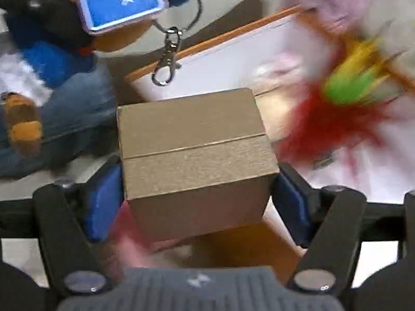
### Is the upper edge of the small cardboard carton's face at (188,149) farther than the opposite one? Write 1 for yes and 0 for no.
1

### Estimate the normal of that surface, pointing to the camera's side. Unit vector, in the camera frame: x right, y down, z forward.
[0.00, -0.47, -0.88]

